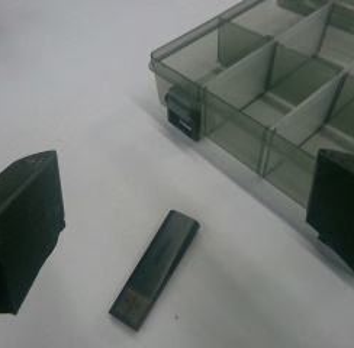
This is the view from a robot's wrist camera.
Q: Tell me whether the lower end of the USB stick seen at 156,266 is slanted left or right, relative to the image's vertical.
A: Left.
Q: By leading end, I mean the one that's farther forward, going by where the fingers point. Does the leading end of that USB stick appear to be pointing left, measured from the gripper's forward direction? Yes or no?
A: No.
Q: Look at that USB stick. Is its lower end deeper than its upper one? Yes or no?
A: No.
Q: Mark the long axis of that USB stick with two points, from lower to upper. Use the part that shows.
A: 123,323 and 186,214
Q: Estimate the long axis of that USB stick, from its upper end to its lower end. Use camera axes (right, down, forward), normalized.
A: [-0.47, 0.75, -0.46]
